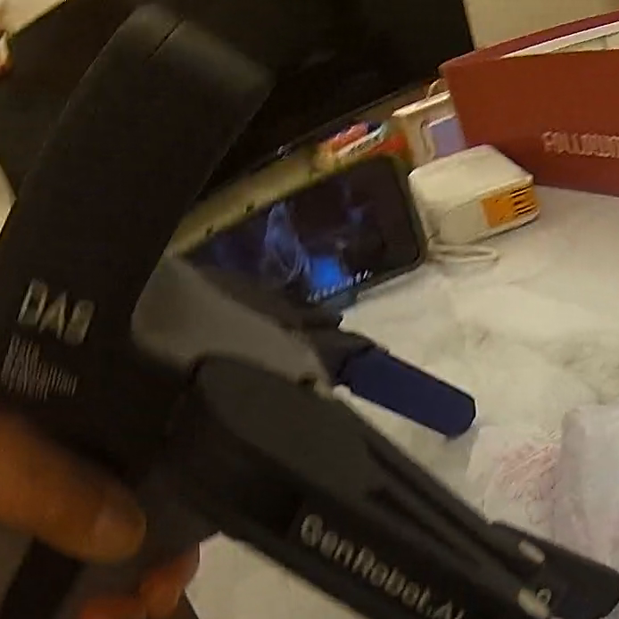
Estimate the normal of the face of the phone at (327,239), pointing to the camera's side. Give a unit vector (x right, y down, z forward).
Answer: x=-0.23, y=0.17, z=-0.96
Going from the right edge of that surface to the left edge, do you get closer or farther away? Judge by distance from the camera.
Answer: farther away
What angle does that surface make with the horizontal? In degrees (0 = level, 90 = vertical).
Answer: 71°
